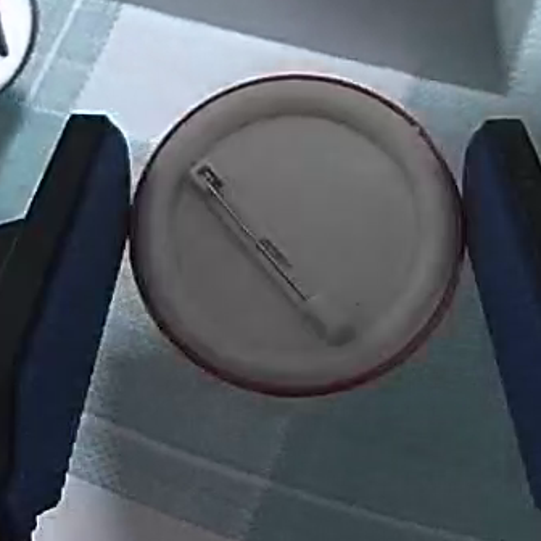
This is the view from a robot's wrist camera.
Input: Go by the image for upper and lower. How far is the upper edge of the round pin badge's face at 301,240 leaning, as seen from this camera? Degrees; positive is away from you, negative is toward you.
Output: 11
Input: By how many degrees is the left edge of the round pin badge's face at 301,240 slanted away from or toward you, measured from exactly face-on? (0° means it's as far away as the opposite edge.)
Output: 2 degrees toward me
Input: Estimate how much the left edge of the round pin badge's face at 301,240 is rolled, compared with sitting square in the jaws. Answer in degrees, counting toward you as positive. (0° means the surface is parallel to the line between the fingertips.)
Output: 2
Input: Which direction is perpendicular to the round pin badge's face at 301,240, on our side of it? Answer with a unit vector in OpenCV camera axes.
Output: (0.01, -0.16, -0.99)
